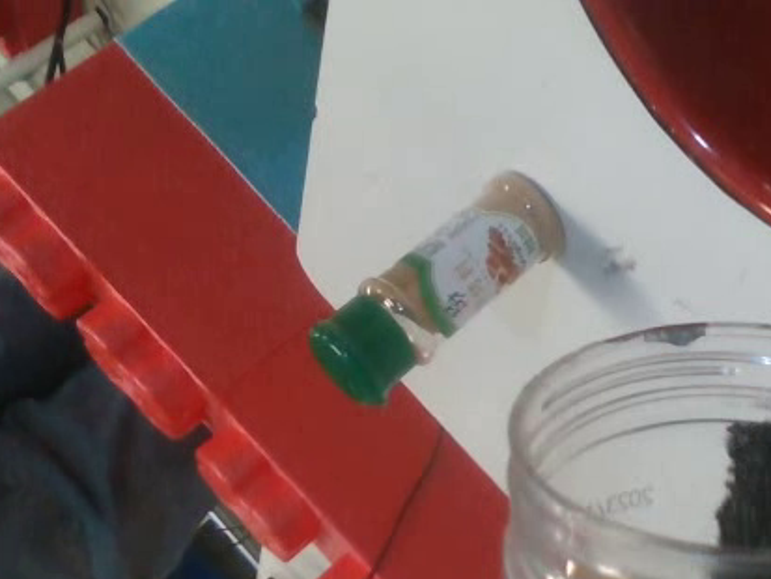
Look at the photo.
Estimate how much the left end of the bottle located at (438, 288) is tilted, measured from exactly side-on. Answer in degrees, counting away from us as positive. -21
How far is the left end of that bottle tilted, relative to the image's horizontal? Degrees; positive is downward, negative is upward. 39
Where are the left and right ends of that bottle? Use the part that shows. (330, 375) and (548, 198)
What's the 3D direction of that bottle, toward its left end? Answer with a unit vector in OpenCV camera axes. x=-0.74, y=0.59, z=-0.32
